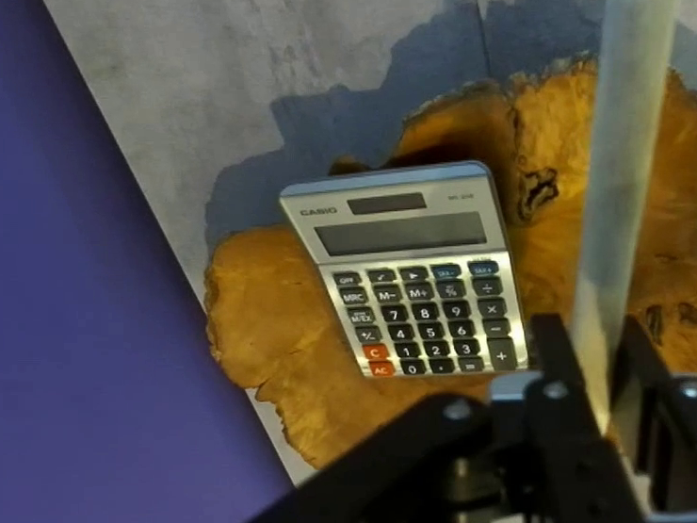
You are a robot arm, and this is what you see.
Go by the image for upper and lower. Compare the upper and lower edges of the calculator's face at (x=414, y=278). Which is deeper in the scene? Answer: the lower edge
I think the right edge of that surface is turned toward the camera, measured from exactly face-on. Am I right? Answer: yes
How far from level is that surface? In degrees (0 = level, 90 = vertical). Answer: 13°
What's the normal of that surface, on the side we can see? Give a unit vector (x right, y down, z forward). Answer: (-0.20, 0.67, -0.71)
